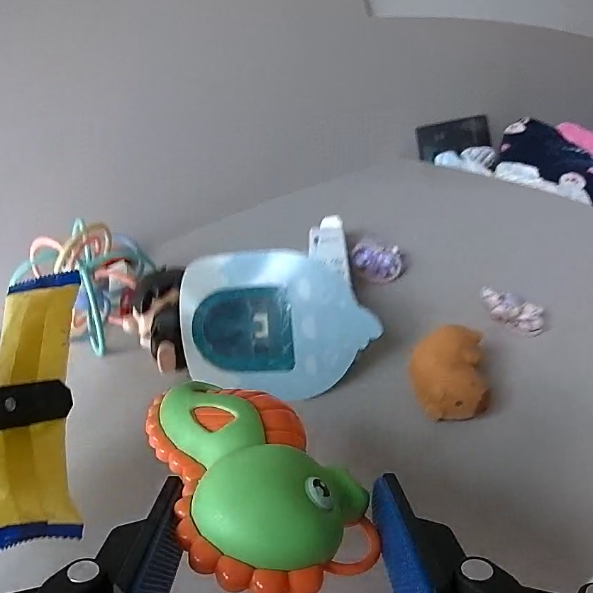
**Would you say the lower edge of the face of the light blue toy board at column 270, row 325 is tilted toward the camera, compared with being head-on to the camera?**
No

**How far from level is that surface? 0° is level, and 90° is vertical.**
64°

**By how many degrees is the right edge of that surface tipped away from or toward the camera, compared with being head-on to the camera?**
Toward by 17°

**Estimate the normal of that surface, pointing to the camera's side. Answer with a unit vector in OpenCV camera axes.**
(-0.23, 0.10, -0.97)

